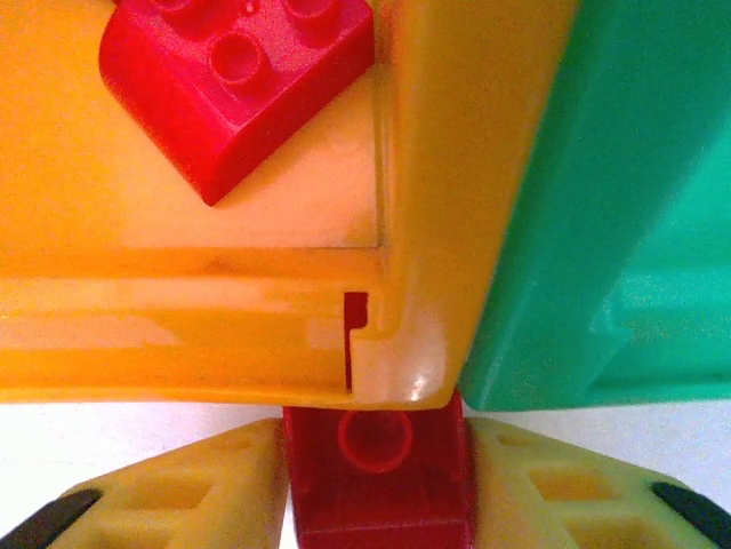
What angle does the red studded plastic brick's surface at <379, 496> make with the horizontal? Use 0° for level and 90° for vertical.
15 degrees

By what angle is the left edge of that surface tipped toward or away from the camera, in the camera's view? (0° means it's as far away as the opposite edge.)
2 degrees toward

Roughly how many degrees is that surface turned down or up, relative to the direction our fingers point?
35 degrees up

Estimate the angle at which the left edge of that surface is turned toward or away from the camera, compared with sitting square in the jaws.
1 degree toward

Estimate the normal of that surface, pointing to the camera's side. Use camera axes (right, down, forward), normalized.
(0.00, -0.16, -0.99)

